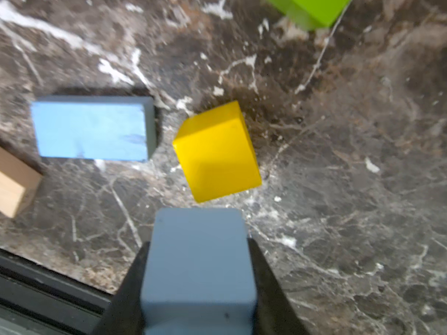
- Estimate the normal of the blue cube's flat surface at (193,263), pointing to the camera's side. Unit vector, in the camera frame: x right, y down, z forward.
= [0.06, -0.80, -0.59]
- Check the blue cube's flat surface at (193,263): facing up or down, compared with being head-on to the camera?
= Up.
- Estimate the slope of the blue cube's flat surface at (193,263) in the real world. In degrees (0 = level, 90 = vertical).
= 81 deg.
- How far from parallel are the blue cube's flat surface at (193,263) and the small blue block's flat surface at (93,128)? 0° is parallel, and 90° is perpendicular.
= 81 deg.
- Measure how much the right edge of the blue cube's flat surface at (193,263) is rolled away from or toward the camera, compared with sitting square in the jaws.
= 0 deg.
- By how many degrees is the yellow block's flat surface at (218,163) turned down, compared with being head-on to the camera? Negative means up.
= 27
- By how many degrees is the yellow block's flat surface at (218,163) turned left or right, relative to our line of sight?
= 3 deg left.
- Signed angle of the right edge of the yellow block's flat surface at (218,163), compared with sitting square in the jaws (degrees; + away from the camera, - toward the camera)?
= -6
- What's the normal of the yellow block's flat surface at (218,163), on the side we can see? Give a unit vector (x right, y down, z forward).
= [-0.03, 0.46, -0.89]
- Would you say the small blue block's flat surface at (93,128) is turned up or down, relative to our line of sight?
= Down.
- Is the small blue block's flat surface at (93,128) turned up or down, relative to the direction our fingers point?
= Up.
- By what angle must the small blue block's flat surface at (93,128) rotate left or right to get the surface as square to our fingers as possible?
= Turn it 7 deg right.
